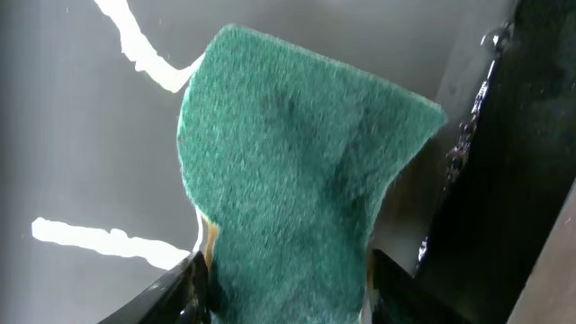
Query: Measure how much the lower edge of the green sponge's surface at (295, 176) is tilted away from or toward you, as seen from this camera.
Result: away by 13 degrees
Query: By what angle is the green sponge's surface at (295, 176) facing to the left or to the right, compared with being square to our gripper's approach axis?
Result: 0 degrees
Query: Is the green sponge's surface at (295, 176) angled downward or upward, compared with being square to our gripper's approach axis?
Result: up
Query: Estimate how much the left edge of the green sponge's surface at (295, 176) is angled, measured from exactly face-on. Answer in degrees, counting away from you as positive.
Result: -1
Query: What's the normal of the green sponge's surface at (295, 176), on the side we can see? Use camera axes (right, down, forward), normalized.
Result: [-0.01, 0.18, -0.98]
